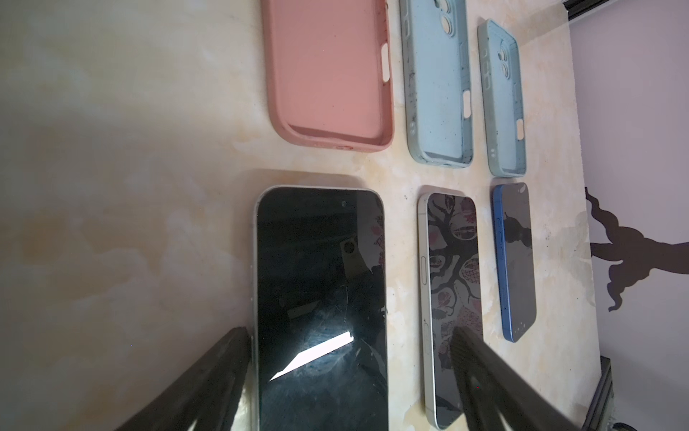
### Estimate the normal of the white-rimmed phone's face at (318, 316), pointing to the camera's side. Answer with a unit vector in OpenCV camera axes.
x=0.59, y=-0.04, z=-0.81

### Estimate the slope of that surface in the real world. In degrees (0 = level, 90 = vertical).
1°.

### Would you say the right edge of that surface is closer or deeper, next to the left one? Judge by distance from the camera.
Deeper.

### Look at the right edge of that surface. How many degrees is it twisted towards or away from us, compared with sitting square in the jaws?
Away by 37°.

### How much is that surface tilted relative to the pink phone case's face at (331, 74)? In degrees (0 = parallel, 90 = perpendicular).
1°.

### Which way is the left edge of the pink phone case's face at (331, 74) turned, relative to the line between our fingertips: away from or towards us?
Towards.

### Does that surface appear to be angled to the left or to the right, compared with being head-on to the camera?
Right.

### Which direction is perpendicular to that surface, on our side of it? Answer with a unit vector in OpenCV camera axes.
x=0.60, y=-0.04, z=-0.80

